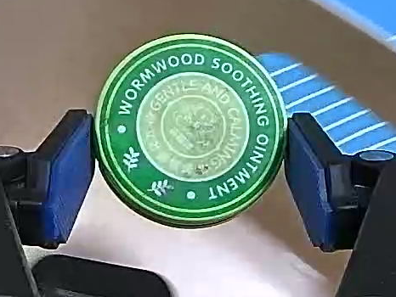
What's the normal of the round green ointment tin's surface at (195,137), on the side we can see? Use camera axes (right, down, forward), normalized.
[0.01, -0.13, -0.99]
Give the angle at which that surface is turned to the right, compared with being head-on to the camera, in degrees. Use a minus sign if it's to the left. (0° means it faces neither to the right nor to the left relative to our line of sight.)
0
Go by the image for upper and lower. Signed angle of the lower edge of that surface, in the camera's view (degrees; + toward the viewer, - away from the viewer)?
9
